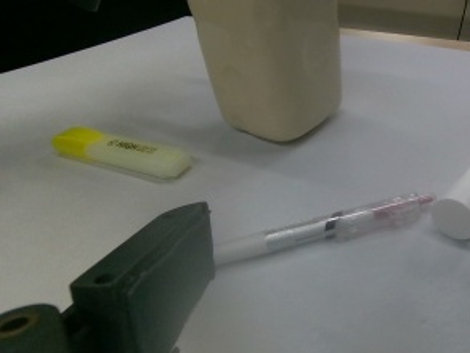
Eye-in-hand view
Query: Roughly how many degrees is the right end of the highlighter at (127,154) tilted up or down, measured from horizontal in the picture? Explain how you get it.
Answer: Ends: right (189,168); left (52,136)
Result: 13 degrees down
